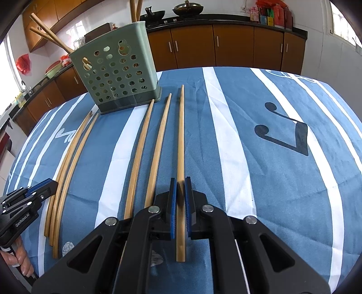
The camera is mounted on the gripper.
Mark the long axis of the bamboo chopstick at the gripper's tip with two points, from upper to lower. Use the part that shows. column 182, row 84 and column 179, row 261
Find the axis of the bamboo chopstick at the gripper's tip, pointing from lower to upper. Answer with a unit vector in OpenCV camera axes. [0.01, -0.78, 0.63]
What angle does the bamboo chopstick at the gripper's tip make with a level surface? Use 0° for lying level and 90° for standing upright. 0°.
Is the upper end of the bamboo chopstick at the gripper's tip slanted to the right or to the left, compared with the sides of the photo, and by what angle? 1° right.
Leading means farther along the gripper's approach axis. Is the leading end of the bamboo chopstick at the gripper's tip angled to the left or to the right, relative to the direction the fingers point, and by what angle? 1° right.
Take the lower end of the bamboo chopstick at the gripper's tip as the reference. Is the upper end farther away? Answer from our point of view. Yes.
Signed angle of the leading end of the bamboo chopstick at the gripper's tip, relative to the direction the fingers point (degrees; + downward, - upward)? -36
